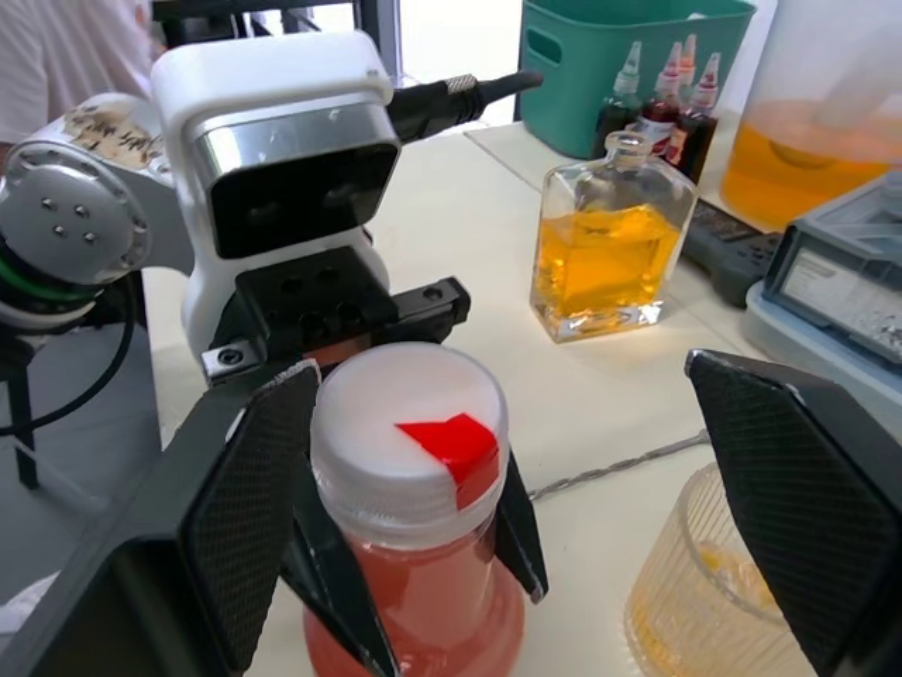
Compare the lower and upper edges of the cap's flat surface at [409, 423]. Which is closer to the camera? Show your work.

Normal (right, down, forward): (0.01, -0.80, -0.60)
Result: lower

